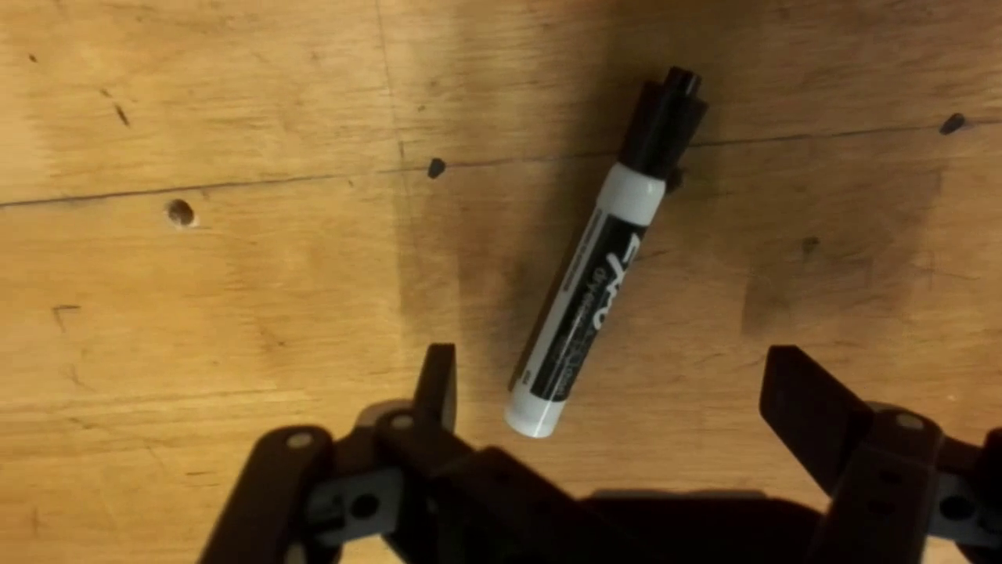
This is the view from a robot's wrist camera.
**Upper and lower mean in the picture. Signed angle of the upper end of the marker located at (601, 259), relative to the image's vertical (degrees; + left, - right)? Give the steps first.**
Ends: upper (687, 70); lower (522, 434)
Result: -24

